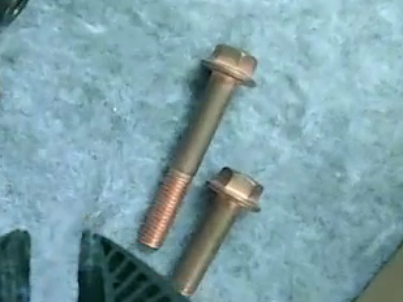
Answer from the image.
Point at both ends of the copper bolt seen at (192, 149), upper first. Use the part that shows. (241, 50) and (145, 246)
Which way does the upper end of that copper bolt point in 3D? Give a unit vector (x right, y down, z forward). (0.43, -0.90, -0.06)
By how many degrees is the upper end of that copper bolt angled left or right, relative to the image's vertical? 26° right
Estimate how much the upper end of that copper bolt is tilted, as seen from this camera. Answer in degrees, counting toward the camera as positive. 4
